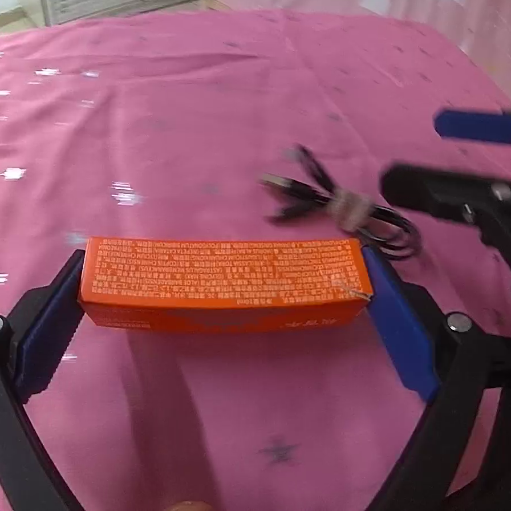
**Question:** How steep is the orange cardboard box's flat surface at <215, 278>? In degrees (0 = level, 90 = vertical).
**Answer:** 1°.

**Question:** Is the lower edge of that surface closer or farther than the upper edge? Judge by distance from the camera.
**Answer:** Closer.

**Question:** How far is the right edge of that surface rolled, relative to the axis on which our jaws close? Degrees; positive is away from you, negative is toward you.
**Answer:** 3

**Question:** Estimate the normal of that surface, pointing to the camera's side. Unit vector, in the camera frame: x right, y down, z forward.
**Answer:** [0.13, -0.50, -0.85]

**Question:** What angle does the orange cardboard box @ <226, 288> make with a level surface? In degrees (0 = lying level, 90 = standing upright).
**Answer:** 1°.

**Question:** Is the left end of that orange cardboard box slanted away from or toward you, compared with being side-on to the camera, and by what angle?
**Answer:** Toward by 6°.

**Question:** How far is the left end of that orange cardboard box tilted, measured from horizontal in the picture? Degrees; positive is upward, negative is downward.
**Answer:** -1

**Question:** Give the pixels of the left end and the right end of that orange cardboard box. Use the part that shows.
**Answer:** <80, 284> and <372, 277>

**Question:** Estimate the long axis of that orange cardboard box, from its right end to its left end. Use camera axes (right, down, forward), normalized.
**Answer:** [-0.99, 0.03, -0.17]

